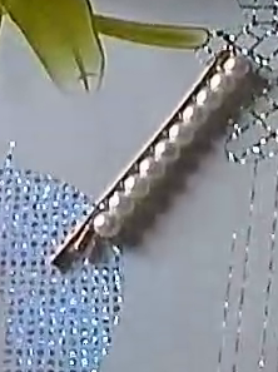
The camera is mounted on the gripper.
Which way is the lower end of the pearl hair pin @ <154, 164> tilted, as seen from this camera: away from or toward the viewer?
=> Toward the viewer.
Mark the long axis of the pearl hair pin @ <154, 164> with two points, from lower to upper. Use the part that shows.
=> <62, 271> and <244, 55>
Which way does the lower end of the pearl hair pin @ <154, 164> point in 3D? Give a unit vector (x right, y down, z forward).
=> (-0.61, 0.74, -0.29)
